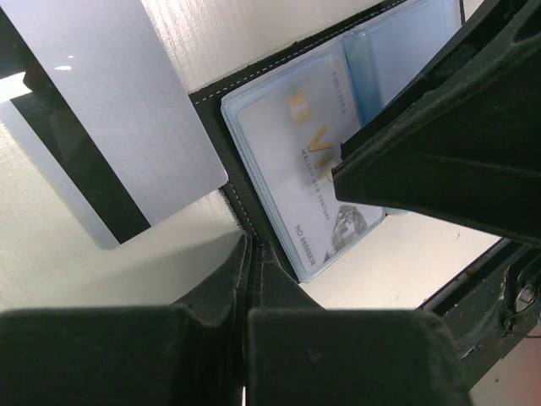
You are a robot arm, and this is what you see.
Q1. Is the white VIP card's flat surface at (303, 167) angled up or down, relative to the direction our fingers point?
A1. up

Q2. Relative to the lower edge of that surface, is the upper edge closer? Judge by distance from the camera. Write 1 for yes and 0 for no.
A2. 1

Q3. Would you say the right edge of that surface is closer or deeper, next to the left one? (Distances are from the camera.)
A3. deeper

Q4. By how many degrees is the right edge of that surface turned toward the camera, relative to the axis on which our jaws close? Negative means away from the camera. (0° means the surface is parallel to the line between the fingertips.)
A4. -29

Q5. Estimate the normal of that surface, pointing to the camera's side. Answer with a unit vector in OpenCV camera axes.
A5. x=0.48, y=0.26, z=-0.84

